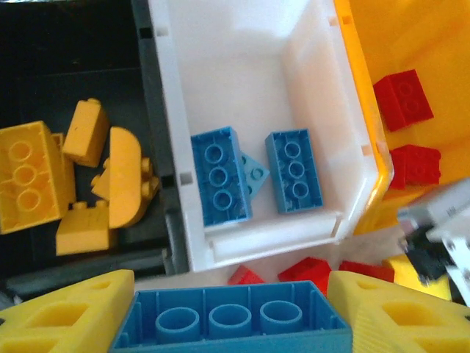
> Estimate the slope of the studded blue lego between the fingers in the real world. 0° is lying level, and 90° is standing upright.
12 degrees.
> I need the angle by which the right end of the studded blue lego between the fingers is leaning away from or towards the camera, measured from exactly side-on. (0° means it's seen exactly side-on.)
Towards the camera by 3 degrees.
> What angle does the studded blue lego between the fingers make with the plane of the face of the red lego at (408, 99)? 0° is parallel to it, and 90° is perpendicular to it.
7 degrees.
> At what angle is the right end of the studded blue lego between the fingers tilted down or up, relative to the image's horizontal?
Up by 2 degrees.
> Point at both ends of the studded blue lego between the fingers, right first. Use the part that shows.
(348, 311) and (113, 321)
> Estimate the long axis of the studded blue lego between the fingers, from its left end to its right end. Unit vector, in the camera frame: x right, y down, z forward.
[1.00, -0.06, -0.02]
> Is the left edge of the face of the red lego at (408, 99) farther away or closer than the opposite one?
Closer.
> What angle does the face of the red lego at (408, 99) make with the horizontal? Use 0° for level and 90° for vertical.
6 degrees.
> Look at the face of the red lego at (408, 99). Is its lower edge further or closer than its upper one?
Closer.
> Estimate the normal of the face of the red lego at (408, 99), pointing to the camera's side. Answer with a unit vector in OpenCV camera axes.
[0.09, -0.09, -0.99]
